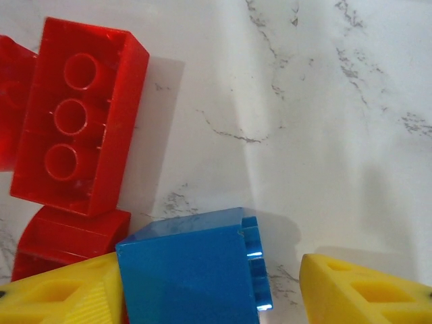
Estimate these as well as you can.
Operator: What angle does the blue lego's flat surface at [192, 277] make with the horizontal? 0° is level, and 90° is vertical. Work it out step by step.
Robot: Normal (right, down, forward): [-0.09, -0.02, -1.00]
Up: [-0.12, 0.00, -0.99]
Result: 2 degrees
